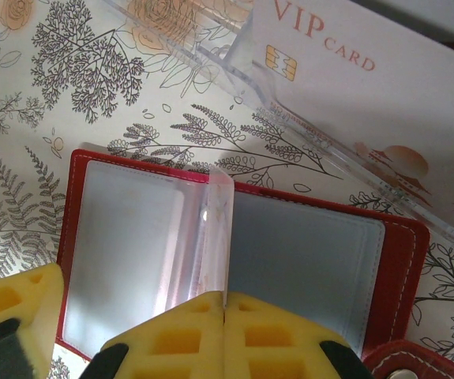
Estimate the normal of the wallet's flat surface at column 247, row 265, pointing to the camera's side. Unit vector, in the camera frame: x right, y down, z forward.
x=-0.41, y=0.00, z=-0.91
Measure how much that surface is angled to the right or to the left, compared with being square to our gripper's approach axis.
left by 28°
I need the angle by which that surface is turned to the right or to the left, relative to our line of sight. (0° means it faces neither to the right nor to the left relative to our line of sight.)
left by 21°
